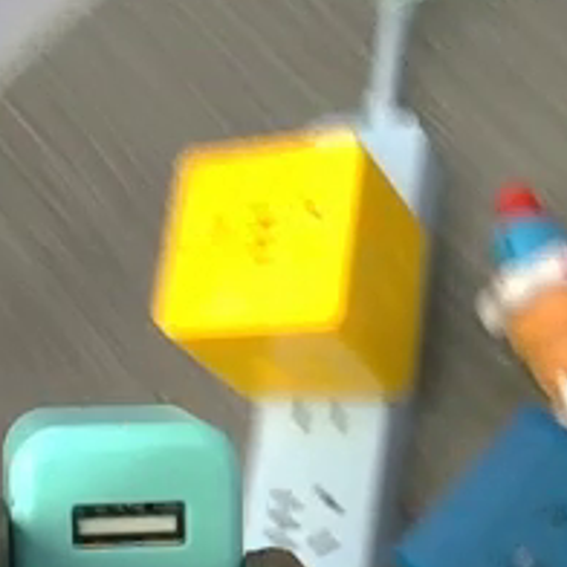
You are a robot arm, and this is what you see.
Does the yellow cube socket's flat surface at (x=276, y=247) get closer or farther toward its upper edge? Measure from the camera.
farther
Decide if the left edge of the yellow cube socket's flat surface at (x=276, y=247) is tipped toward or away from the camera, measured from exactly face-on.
away
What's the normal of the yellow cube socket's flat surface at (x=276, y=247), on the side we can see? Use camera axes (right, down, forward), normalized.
(-0.40, -0.40, -0.82)
